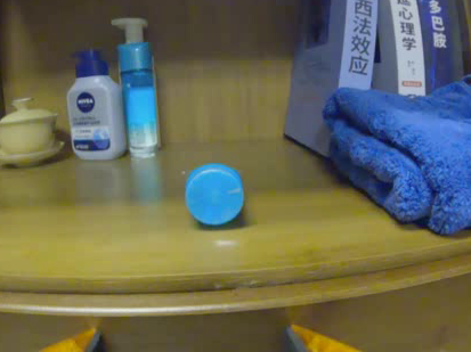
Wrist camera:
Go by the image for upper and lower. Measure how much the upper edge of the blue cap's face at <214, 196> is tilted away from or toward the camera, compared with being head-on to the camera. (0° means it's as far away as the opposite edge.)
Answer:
toward by 6 degrees
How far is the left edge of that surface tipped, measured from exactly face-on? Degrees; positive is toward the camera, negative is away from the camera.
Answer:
0
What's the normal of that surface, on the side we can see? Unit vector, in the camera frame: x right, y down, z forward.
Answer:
(0.06, 0.03, -1.00)
